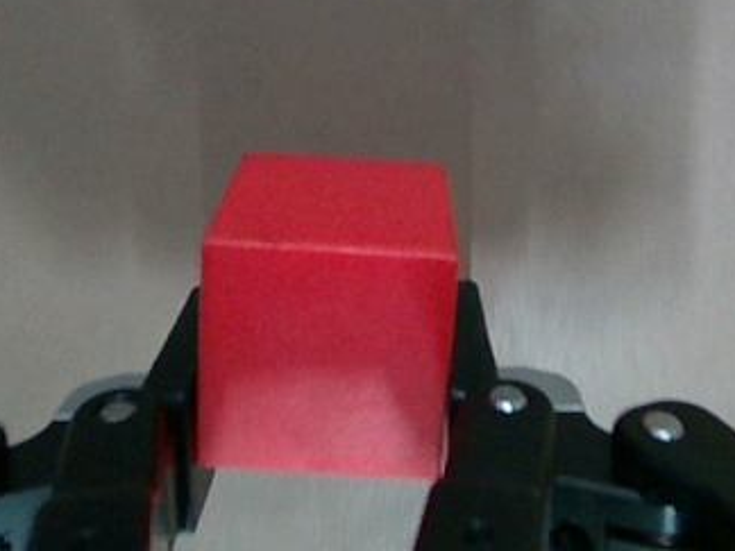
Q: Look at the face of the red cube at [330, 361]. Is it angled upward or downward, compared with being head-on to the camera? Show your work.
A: Normal (right, down, forward): x=-0.04, y=0.35, z=-0.94
Result: down
